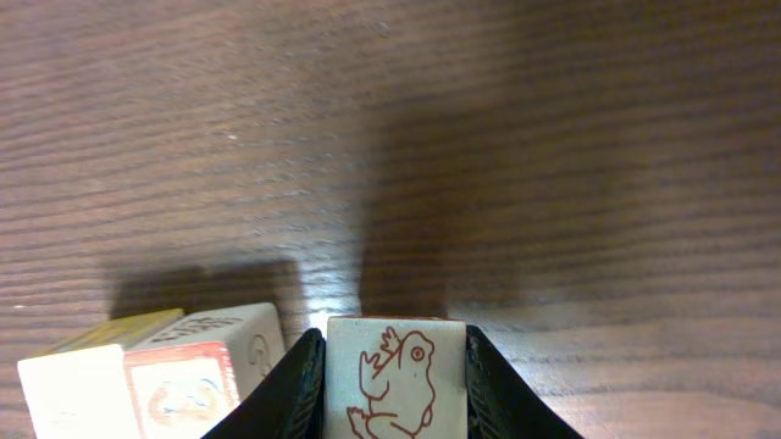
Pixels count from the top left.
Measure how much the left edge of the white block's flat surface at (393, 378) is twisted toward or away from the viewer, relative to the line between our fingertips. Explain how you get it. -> Normal (right, down, forward): x=-0.03, y=-0.21, z=-0.98
Line between the fingertips: x=1.00, y=0.01, z=0.00
Result: away by 2°
